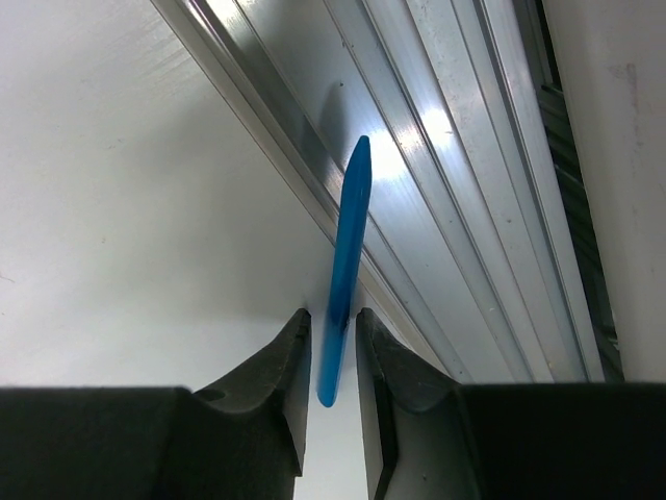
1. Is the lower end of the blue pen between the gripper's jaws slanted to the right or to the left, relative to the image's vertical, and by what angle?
8° to the left
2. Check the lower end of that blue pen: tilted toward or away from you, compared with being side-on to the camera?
away from me
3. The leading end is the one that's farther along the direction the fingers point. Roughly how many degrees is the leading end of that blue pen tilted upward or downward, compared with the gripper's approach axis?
71° upward
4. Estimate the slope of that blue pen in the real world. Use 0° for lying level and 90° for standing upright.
6°
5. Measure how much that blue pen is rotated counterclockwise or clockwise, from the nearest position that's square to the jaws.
7° clockwise
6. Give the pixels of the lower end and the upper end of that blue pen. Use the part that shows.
<325, 406> and <363, 135>
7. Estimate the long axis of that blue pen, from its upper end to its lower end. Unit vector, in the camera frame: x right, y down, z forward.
x=-0.10, y=0.87, z=0.48
